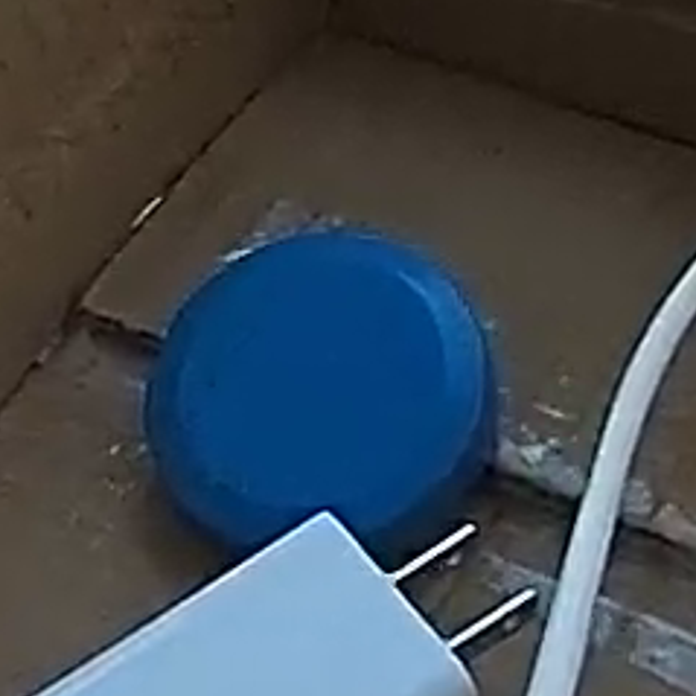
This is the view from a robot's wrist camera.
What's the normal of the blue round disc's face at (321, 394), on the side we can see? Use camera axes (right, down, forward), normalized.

[-0.23, -0.46, -0.86]

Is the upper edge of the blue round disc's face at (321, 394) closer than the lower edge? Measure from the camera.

No

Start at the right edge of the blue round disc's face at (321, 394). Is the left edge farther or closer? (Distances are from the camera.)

Farther

